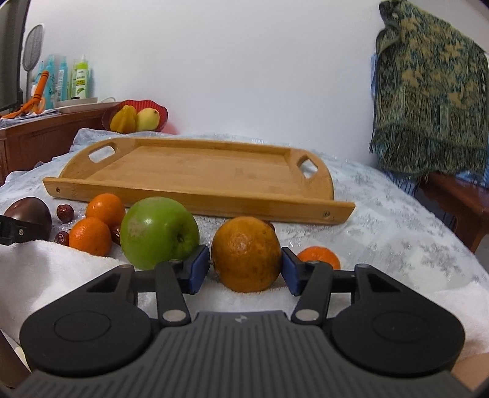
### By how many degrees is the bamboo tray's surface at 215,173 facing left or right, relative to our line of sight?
5 degrees right

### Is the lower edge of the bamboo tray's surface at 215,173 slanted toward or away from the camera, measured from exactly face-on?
toward the camera

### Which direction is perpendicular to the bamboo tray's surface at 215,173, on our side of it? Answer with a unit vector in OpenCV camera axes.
[0.08, -0.90, -0.42]

